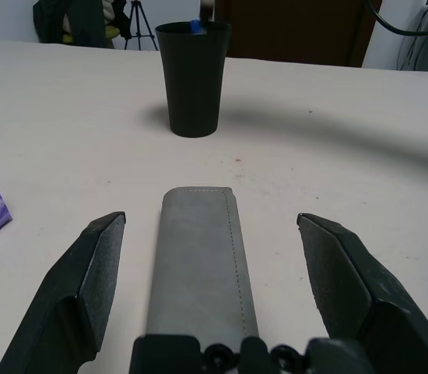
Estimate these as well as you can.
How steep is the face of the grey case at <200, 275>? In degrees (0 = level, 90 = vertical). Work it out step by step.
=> Normal (right, down, forward): (0.03, -0.80, -0.60)
Up: (0.03, -0.81, -0.59)
Result: 1°
